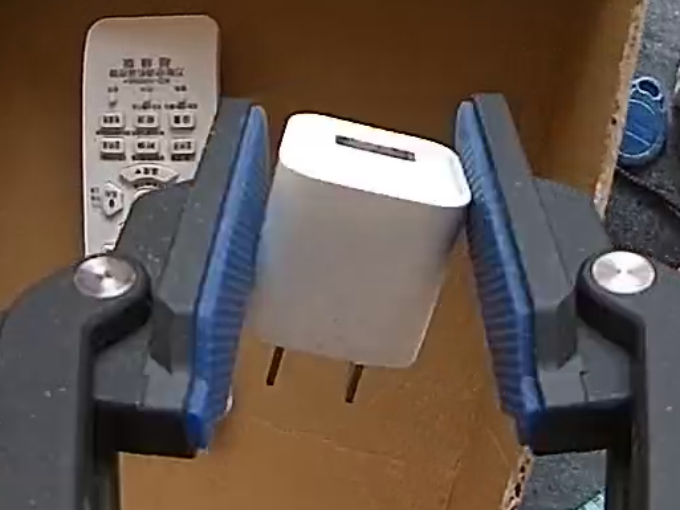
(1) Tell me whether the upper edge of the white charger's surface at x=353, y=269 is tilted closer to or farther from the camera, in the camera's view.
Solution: Closer
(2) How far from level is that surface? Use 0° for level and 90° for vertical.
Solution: 23 degrees
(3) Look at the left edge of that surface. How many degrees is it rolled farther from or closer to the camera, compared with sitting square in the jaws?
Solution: 5 degrees farther
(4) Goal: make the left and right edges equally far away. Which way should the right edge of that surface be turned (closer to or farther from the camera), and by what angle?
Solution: Turn it 6 degrees farther from the camera
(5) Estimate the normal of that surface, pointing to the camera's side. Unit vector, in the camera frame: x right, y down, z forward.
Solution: (-0.11, 0.43, -0.90)
